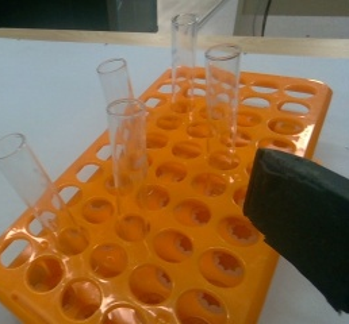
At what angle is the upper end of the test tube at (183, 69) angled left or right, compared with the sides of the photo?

Right by 2°

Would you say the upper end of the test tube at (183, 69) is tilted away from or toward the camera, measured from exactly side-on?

Toward

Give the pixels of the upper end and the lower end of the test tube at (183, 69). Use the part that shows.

(185, 13) and (181, 119)

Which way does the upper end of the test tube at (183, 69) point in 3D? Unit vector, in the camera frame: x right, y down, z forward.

[0.01, -0.52, -0.85]

